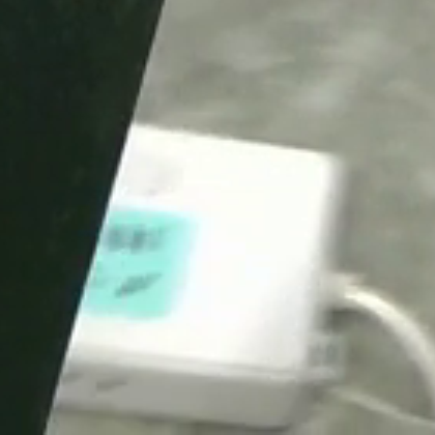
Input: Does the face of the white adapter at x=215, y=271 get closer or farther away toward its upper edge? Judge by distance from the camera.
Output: farther away
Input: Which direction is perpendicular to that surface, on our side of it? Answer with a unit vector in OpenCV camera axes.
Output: x=0.09, y=-0.55, z=-0.83
